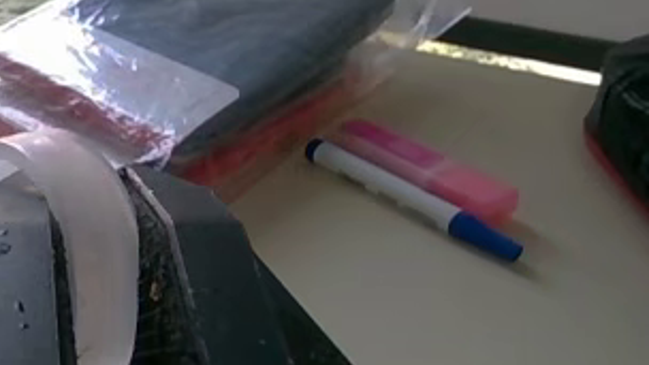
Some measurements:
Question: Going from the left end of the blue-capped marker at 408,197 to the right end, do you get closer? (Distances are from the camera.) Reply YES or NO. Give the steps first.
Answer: Ends: right 520,255; left 308,144
Axis, left to right (right, down, forward): x=0.72, y=0.43, z=-0.54
Result: YES

